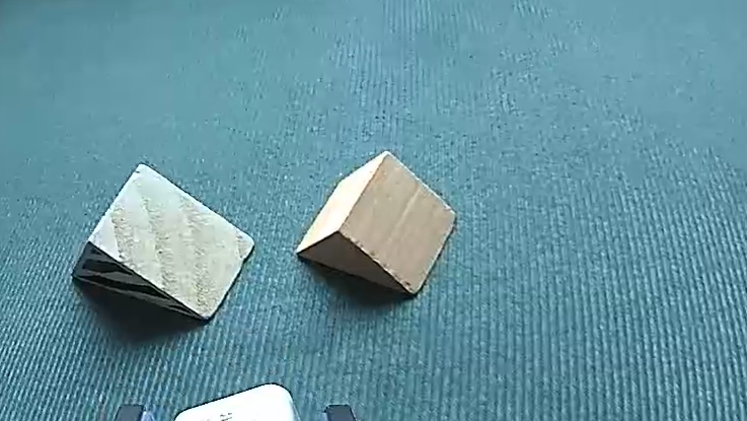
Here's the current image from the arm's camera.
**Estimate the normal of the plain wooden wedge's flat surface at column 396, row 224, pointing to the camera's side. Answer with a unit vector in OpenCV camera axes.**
[0.51, -0.23, -0.83]

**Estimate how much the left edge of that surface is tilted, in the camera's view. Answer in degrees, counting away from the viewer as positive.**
-34

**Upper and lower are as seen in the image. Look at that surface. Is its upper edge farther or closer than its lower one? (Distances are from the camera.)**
farther

